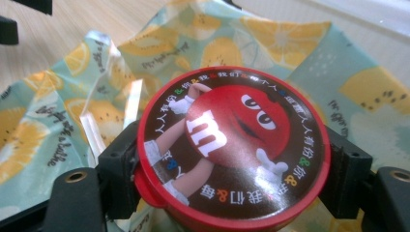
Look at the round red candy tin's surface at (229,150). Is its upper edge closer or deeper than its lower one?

Deeper

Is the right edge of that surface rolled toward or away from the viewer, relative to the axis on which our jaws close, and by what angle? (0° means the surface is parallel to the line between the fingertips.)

1° away

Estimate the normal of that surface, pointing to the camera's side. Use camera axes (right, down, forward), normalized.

(0.02, -0.58, -0.82)

